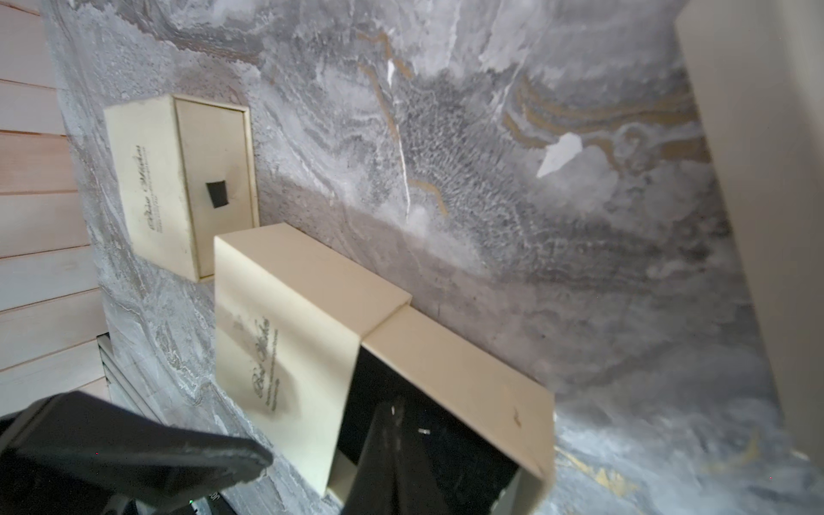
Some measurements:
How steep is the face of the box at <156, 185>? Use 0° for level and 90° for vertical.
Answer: 1°
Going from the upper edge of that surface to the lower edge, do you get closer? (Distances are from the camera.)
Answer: no
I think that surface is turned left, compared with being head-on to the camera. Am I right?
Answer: yes
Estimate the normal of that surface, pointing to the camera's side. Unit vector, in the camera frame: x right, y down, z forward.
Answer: (-0.47, 0.21, -0.85)
